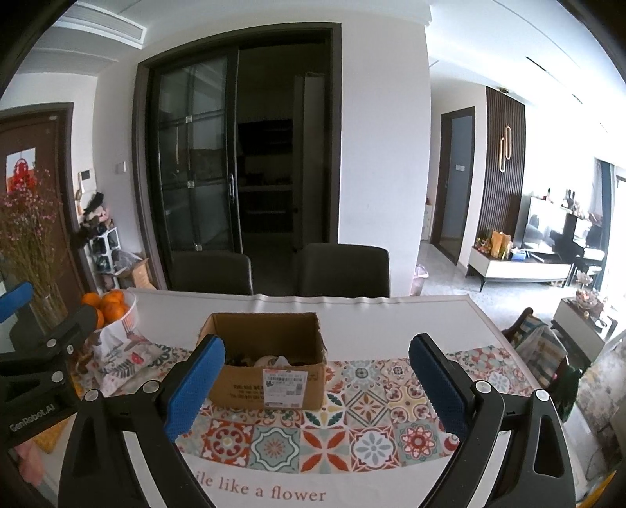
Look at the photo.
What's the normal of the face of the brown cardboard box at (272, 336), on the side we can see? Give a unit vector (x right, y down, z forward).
[0.05, 0.37, -0.93]

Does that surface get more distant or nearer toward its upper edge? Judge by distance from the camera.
Nearer.

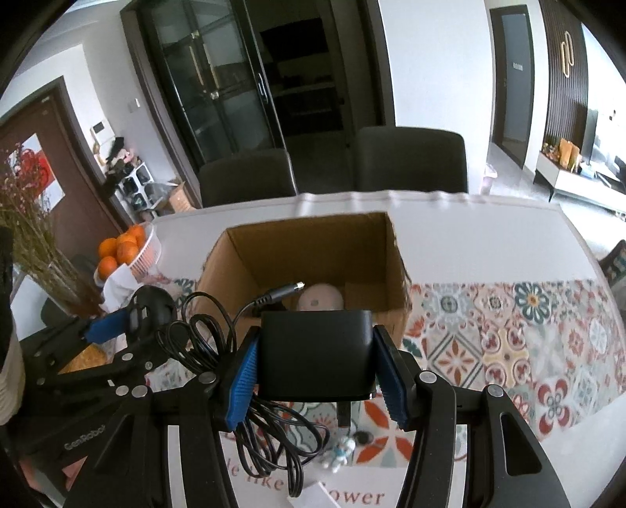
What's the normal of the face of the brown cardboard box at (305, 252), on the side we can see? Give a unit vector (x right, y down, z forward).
[-0.10, 0.71, -0.70]

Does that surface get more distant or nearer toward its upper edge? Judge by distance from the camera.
Nearer.

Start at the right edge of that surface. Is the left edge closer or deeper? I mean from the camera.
Deeper.

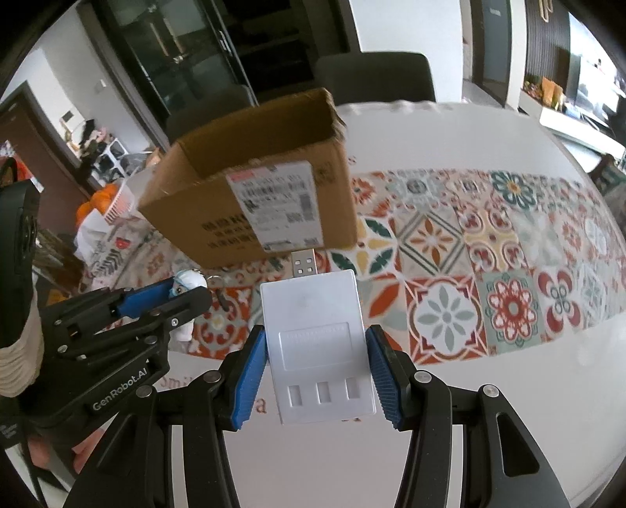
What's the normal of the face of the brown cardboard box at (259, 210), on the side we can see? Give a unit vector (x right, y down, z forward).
[0.03, 0.85, -0.53]

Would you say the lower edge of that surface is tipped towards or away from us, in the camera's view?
Away from us.

